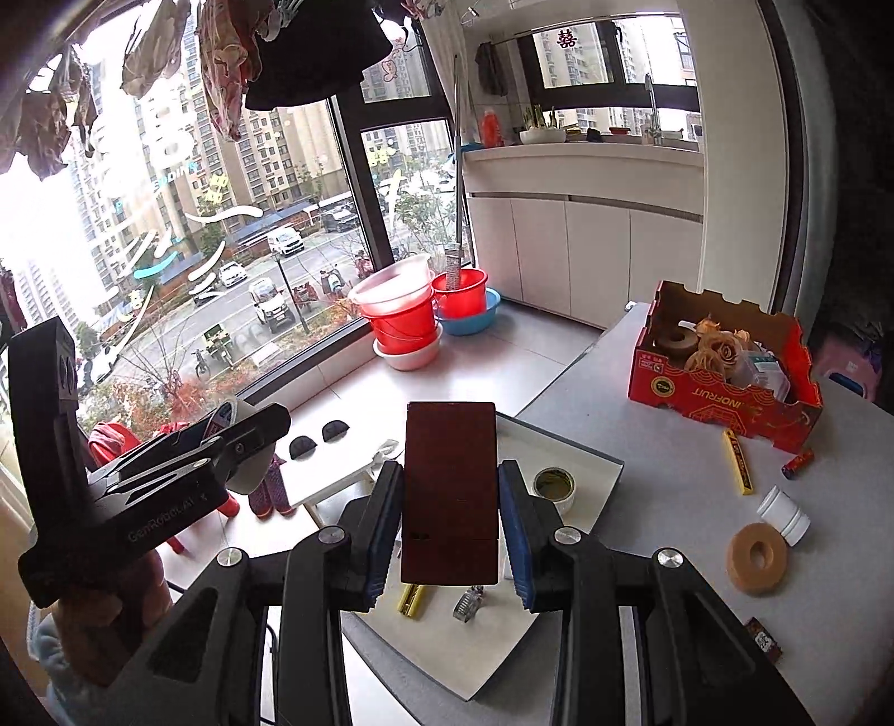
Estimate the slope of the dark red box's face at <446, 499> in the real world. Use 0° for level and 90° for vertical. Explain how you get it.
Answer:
Normal (right, down, forward): [-0.02, -0.50, -0.86]
Up: [-0.18, -0.80, -0.57]
Result: 26 deg
